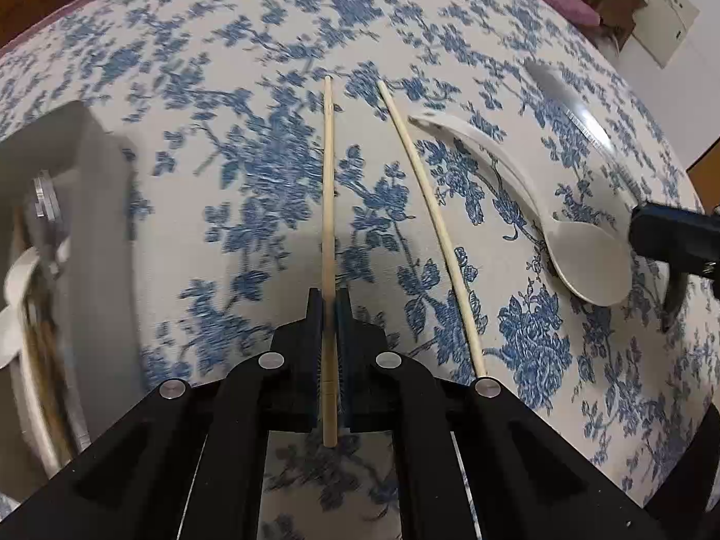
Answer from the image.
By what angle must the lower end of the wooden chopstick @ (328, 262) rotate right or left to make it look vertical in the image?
0 degrees

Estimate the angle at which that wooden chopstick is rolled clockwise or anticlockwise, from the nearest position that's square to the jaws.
0 degrees

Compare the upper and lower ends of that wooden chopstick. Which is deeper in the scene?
upper

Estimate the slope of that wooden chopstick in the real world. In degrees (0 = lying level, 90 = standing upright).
3 degrees

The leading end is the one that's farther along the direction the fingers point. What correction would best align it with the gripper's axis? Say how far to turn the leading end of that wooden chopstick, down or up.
turn it down by 46 degrees

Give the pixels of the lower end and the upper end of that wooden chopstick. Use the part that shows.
(329, 447) and (328, 75)

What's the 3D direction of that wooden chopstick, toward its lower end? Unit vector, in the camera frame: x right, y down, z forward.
x=0.04, y=0.94, z=-0.33

